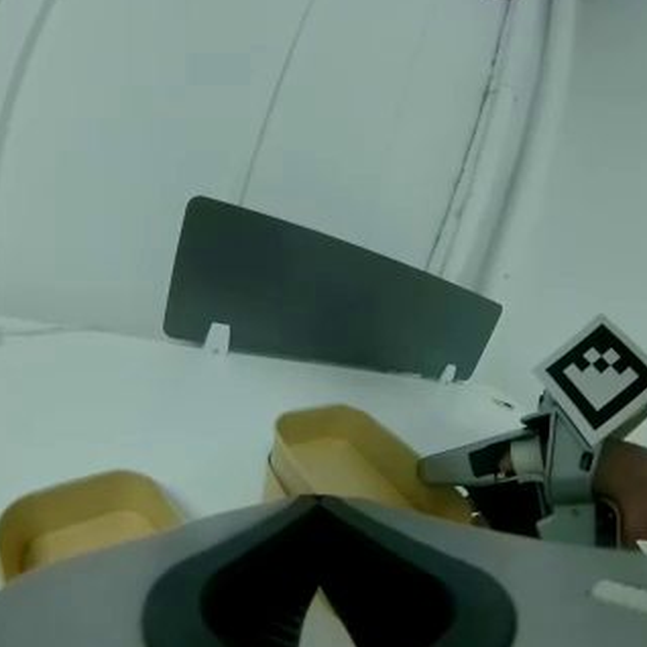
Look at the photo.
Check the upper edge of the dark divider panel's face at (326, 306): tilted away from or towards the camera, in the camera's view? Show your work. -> Normal (right, down, forward): [0.37, 0.37, -0.85]
Result: Towards
